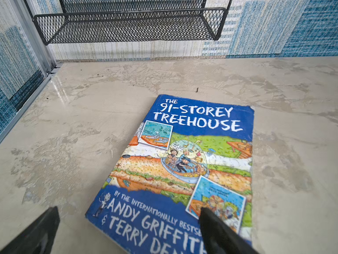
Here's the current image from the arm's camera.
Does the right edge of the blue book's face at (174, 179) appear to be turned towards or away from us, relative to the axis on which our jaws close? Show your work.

Normal (right, down, forward): x=0.04, y=-0.69, z=-0.72
Line between the fingertips: x=0.96, y=-0.01, z=0.27
Result: towards

